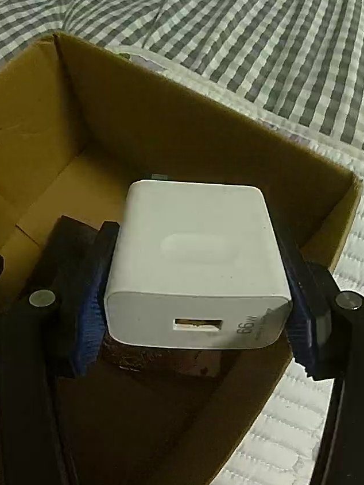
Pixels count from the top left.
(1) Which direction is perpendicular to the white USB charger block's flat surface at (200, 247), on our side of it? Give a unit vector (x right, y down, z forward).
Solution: [0.06, -0.71, -0.70]
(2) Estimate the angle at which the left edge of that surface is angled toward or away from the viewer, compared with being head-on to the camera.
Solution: 7 degrees toward the viewer.
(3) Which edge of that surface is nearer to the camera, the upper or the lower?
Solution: The lower edge.
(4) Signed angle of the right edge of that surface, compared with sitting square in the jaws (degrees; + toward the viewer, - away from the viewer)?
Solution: -4
